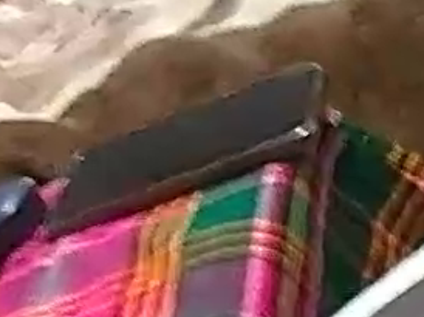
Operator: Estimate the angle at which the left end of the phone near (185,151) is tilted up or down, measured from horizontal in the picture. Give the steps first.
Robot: Ends: left (42,210); right (331,97)
Result: down by 21 deg
